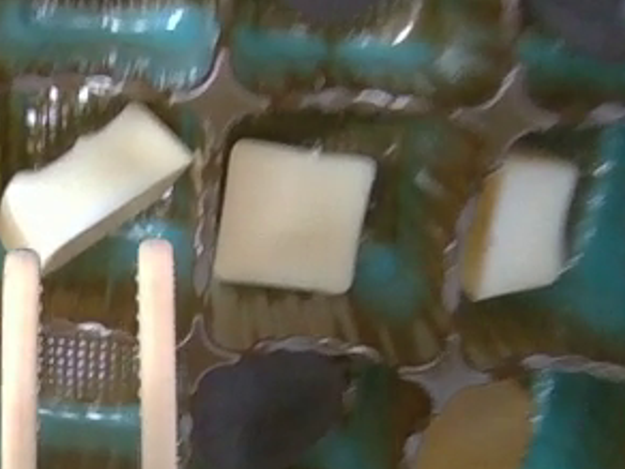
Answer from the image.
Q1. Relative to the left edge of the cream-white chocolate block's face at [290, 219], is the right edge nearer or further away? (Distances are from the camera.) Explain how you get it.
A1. Normal (right, down, forward): (0.30, 0.38, -0.88)
Result: further away

